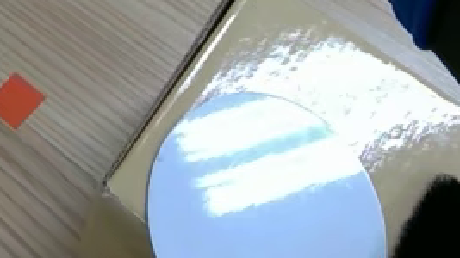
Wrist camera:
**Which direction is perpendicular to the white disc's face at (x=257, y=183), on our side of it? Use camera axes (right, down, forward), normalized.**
(0.23, -0.29, -0.93)

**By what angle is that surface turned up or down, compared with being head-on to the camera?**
up by 14 deg

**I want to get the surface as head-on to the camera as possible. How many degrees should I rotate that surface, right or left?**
turn it left by 16 deg

